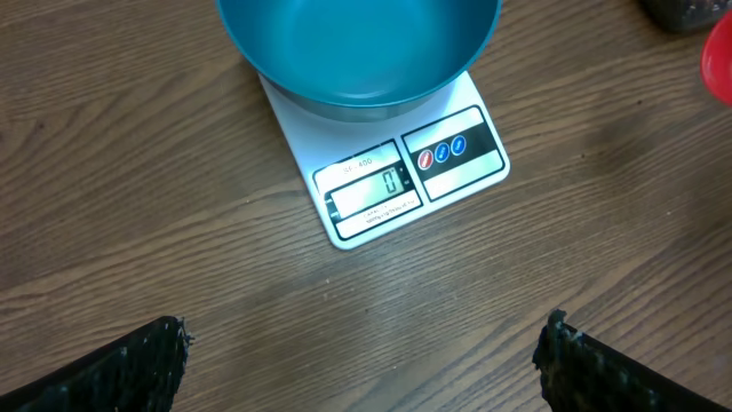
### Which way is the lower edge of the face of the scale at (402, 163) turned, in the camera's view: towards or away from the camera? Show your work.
Normal (right, down, forward): [0.11, -0.07, -0.99]
Result: Towards the camera

